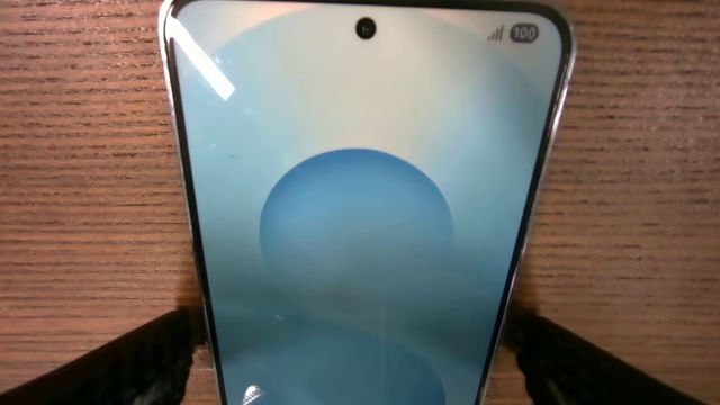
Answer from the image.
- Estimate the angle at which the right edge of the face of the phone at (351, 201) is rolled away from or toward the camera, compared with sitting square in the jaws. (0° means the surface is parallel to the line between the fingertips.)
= 0°
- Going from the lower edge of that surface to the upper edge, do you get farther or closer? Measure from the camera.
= closer
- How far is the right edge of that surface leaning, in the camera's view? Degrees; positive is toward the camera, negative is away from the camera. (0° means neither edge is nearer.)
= 2
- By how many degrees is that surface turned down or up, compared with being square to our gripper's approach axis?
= up by 4°
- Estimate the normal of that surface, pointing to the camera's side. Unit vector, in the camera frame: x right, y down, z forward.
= (-0.01, 0.37, -0.93)
